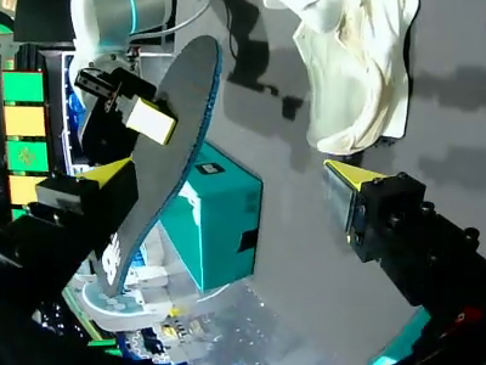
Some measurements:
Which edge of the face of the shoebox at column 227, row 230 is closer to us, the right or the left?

left

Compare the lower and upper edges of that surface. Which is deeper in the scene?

lower

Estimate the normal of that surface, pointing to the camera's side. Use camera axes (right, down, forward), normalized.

(0.54, 0.39, -0.74)

